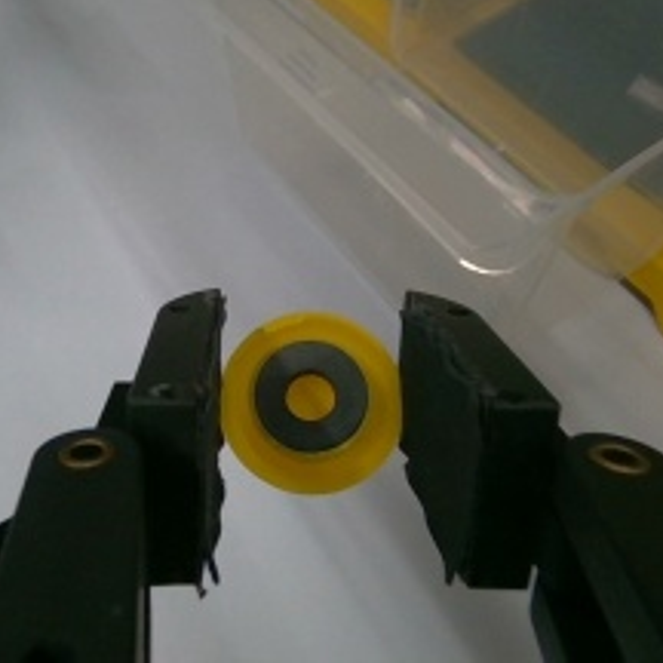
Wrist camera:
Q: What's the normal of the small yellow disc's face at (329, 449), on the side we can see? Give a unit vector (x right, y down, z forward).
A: x=0.10, y=-0.14, z=-0.99
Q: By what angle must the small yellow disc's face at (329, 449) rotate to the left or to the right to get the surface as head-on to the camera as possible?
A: turn it to the left by 6°
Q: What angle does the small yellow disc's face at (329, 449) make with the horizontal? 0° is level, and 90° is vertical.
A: 19°
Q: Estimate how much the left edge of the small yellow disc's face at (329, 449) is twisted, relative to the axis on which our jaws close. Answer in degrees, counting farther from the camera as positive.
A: 2
